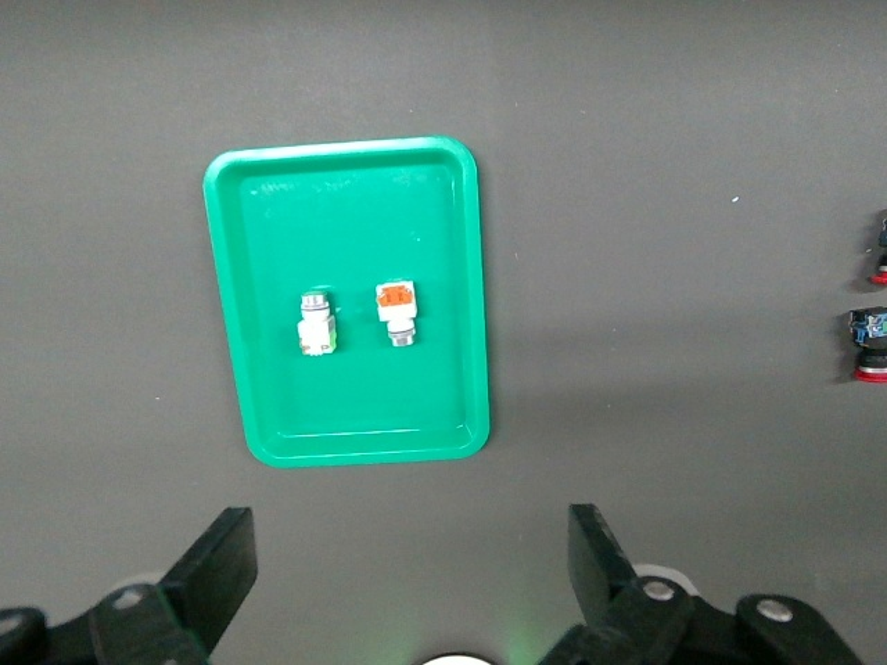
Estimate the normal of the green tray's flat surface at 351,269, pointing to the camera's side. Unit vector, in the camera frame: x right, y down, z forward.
x=-0.02, y=0.24, z=-0.97
